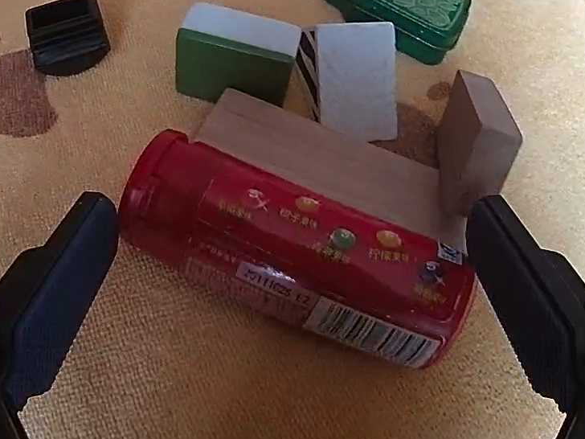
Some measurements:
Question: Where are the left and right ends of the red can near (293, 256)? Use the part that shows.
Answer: (131, 171) and (461, 325)

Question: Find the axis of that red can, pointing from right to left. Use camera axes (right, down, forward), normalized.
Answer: x=-0.90, y=-0.43, z=0.02

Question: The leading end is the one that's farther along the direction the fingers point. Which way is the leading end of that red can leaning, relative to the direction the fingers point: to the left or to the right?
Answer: to the left

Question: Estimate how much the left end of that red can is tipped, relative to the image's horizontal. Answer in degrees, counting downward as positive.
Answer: -25

